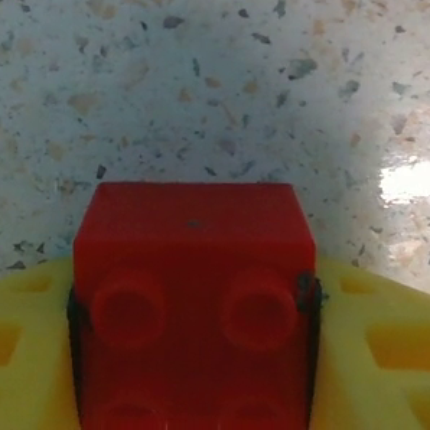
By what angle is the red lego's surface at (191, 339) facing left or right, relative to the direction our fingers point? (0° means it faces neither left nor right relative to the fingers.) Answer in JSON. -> {"direction": "right", "degrees": 1}
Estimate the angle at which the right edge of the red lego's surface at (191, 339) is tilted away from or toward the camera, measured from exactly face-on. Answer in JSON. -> {"direction": "none", "degrees": 0}
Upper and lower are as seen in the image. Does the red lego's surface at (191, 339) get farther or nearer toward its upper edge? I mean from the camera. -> nearer
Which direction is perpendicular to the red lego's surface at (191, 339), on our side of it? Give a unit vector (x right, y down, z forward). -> [0.04, 0.35, -0.94]
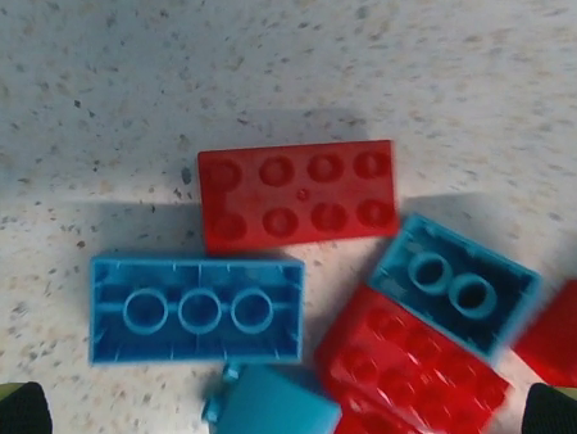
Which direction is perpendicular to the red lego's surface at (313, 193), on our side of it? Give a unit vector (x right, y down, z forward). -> [0.21, 0.03, -0.98]
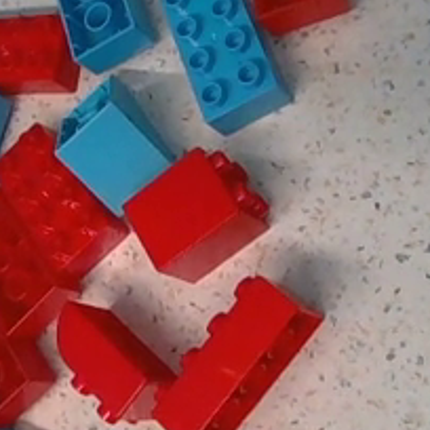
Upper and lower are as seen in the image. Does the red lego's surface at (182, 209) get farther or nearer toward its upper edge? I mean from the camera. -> farther
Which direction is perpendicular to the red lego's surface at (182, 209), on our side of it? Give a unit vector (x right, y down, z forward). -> [-0.39, -0.20, -0.90]
